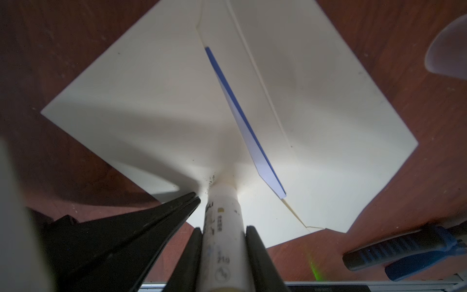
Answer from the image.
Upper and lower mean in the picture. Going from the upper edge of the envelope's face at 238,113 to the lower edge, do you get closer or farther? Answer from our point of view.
Farther

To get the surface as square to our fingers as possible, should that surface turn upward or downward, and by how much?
Turn it upward by 8°

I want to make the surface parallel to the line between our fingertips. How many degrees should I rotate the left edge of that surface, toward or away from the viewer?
Turn it away from the viewer by 3°

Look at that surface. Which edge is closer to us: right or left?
The left edge

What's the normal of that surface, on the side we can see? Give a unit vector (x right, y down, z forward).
[0.10, 0.58, -0.81]

